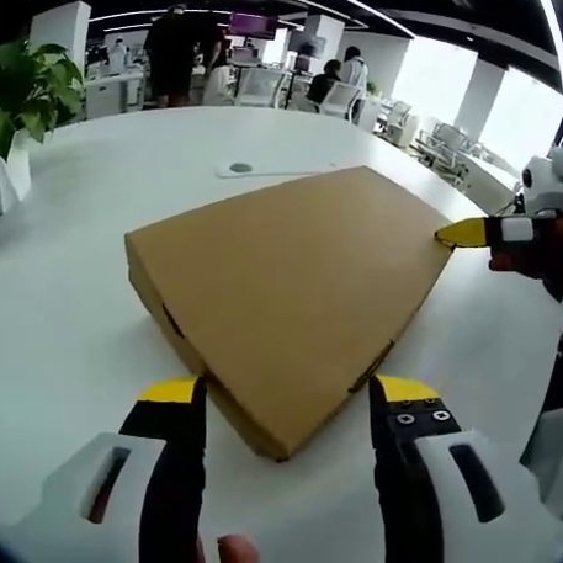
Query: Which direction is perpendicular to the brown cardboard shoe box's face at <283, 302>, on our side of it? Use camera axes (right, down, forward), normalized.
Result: [0.20, -0.63, -0.75]
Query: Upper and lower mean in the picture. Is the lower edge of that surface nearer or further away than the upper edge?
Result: Nearer
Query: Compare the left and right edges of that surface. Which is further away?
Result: Right
